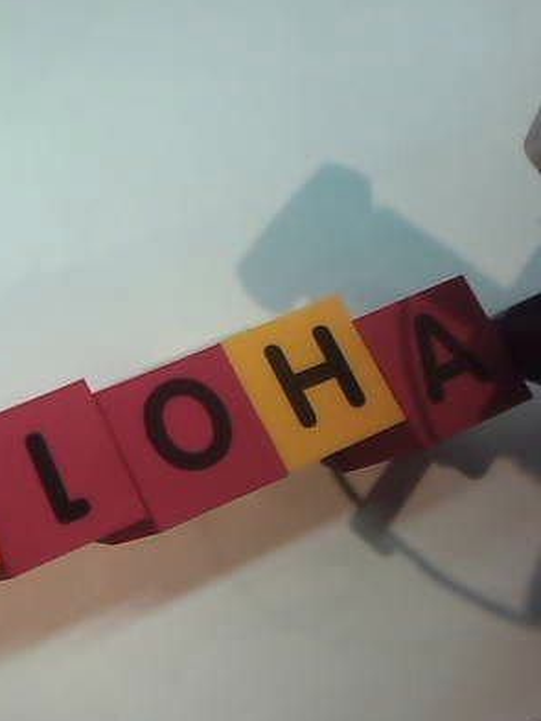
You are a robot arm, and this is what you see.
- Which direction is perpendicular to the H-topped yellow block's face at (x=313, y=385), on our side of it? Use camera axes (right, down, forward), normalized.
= (0.45, -0.31, -0.84)
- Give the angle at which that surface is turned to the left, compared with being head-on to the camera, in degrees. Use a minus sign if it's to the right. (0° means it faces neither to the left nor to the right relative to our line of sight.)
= -31
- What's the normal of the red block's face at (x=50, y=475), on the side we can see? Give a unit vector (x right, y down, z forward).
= (0.43, -0.30, -0.85)
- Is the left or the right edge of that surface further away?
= Right.
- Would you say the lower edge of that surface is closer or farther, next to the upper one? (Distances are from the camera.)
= Closer.
